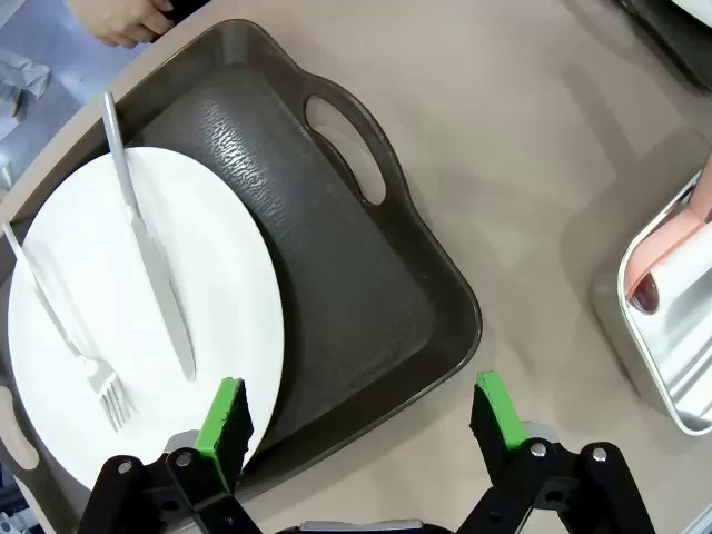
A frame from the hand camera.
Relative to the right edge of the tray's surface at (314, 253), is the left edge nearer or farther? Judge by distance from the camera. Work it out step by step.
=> Normal (right, down, forward): (-0.12, -0.10, -0.99)
Result: Farther.
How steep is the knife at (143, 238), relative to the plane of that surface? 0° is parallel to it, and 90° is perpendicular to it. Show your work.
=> Ends: lower (198, 378); upper (103, 92)
Axis, upper to lower (right, down, forward): (0.39, 0.92, 0.00)
Other normal: (-0.12, -0.10, -0.99)
Result: 8 degrees.
